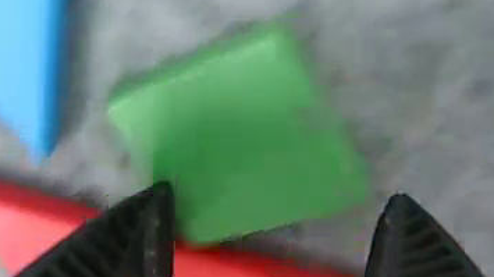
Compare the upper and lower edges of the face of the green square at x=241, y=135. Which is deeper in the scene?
lower
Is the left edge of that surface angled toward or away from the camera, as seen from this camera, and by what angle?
toward by 4 deg
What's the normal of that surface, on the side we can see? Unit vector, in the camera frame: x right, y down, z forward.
(0.08, 0.39, -0.92)
